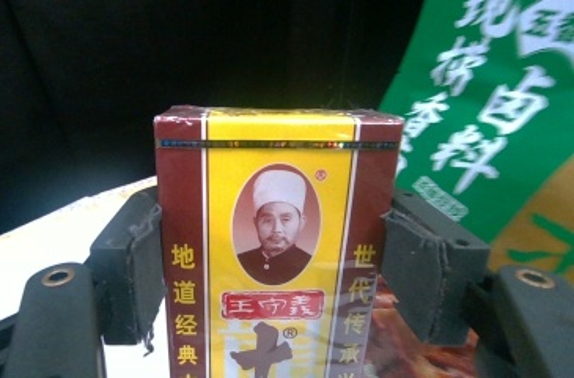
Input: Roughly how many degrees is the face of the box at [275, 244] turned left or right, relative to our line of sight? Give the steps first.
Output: Normal (right, down, forward): x=0.16, y=0.27, z=-0.95
Result: right by 8°
